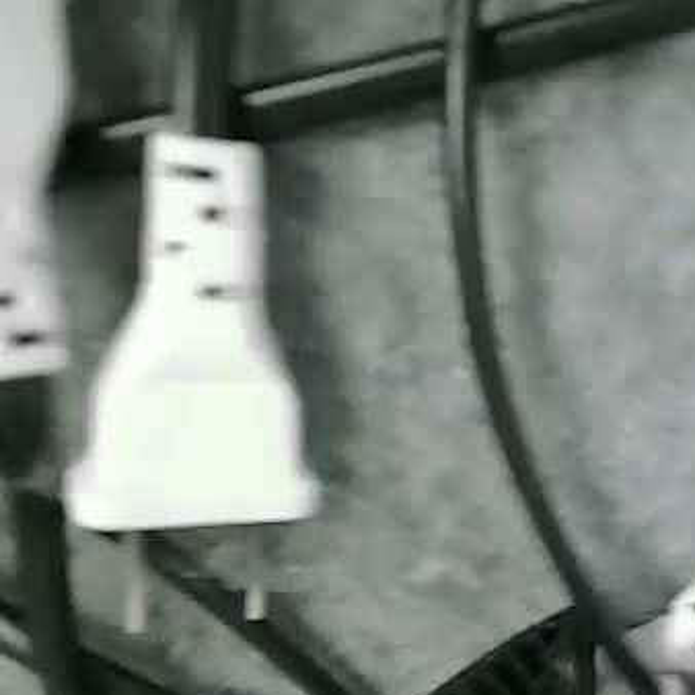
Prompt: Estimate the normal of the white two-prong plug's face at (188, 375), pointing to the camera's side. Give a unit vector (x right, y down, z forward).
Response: (-0.03, 0.22, -0.98)

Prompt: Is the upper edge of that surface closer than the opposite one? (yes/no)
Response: yes

